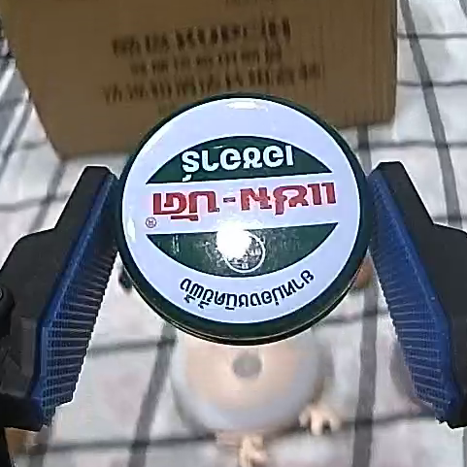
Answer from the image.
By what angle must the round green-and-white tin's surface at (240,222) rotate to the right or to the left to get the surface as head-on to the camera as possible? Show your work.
Normal (right, down, forward): x=-0.02, y=-0.24, z=-0.97
Result: 0 deg
